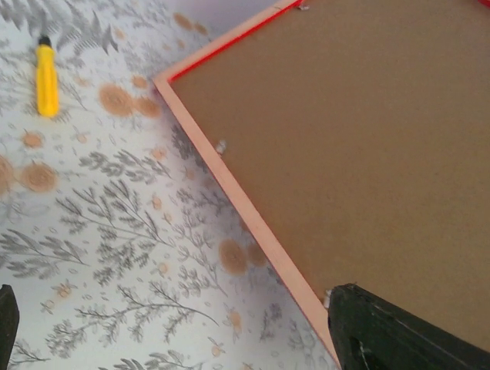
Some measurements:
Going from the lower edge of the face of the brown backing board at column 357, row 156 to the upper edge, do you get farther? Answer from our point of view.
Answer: Yes
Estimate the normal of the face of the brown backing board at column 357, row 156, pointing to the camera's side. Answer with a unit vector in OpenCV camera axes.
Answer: x=-0.10, y=-0.37, z=-0.92
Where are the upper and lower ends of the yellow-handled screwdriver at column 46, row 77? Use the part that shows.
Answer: column 43, row 35 and column 48, row 116
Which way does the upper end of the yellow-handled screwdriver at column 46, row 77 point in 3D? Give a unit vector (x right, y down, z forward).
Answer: x=-0.27, y=-0.91, z=0.31
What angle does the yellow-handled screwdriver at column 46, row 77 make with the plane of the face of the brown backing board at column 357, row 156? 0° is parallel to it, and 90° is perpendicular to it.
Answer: 4 degrees
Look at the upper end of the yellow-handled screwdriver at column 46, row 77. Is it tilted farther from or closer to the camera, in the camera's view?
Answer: Farther
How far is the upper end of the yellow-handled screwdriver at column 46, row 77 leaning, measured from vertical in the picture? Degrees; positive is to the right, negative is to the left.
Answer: -4
